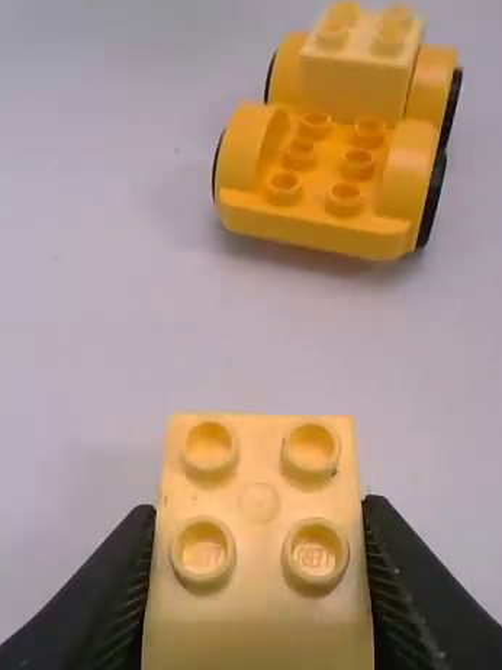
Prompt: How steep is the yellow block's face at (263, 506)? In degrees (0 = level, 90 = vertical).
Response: 3 degrees

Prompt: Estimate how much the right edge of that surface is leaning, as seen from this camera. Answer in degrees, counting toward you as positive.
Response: 0

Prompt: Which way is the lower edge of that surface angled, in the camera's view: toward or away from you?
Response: Toward

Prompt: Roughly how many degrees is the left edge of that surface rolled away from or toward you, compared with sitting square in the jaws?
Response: 1 degree away

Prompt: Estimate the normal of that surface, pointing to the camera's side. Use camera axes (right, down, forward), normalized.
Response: [-0.03, -0.58, -0.81]

